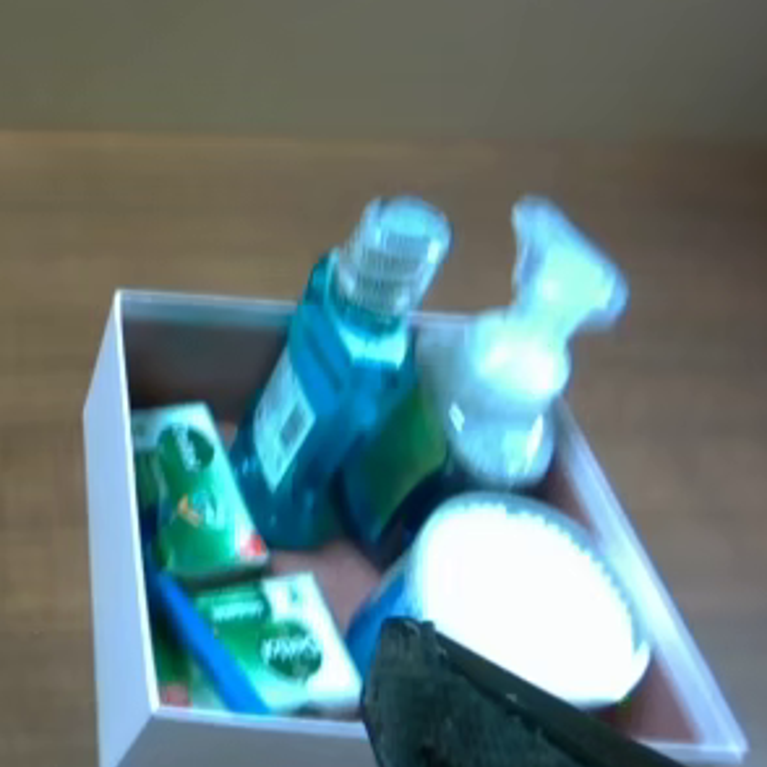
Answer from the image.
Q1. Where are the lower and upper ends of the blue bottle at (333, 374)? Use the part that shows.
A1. (259, 541) and (411, 197)

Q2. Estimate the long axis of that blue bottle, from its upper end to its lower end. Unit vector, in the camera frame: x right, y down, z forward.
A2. x=-0.33, y=0.73, z=0.60

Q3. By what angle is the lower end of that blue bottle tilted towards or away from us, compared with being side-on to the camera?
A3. 39 degrees away

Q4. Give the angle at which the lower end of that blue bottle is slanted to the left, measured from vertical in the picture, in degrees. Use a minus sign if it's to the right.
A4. 24

